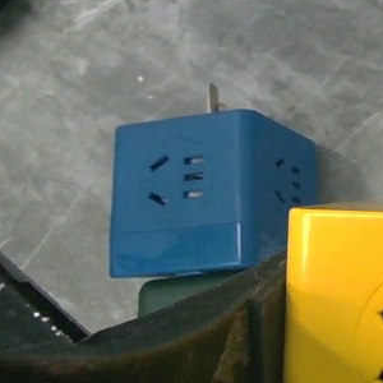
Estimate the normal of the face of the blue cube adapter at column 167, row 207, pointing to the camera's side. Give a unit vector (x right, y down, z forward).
x=-0.59, y=-0.14, z=-0.80

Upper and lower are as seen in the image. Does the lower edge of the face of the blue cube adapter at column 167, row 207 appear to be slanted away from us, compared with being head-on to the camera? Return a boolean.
False

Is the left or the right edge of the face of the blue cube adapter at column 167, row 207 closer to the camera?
Right

